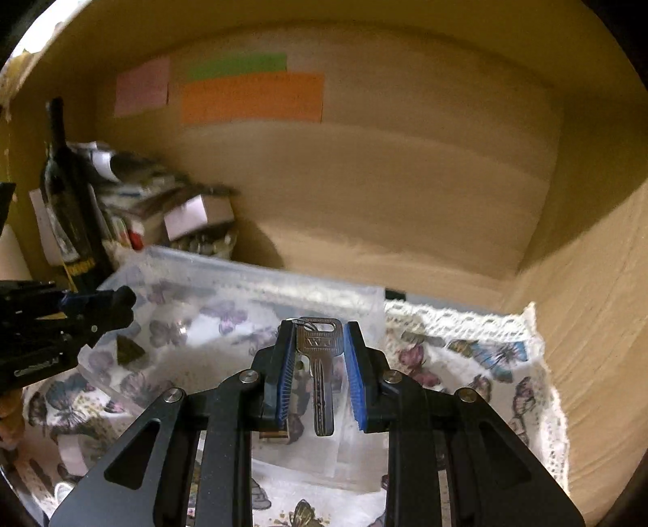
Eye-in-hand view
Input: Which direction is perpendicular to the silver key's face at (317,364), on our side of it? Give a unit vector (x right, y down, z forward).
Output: (0.08, -0.70, -0.71)
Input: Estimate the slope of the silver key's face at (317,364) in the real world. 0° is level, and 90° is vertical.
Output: 11°
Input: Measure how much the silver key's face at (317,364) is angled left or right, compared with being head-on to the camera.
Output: 4° right
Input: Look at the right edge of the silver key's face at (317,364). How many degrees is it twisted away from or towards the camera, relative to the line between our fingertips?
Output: 3° away
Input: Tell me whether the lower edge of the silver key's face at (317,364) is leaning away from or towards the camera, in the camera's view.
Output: towards
